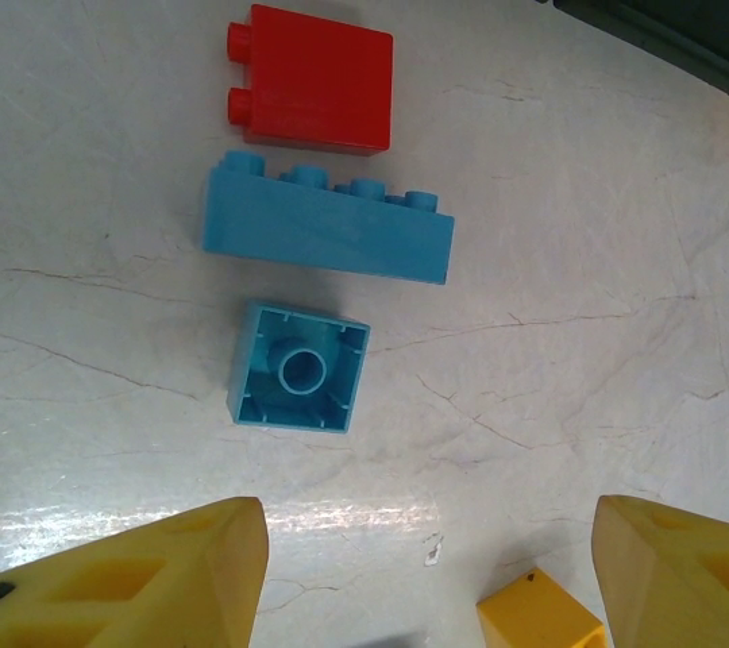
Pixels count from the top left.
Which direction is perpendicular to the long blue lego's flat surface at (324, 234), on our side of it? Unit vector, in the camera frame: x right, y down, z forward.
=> x=0.33, y=0.16, z=-0.93
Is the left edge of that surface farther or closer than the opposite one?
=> closer
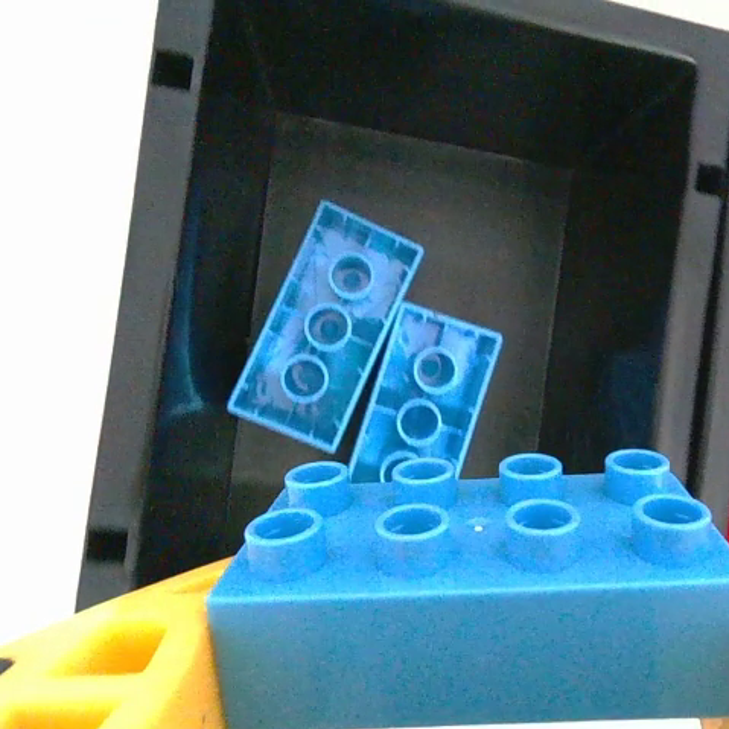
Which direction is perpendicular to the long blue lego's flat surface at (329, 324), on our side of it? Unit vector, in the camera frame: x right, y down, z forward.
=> x=0.01, y=0.00, z=-1.00
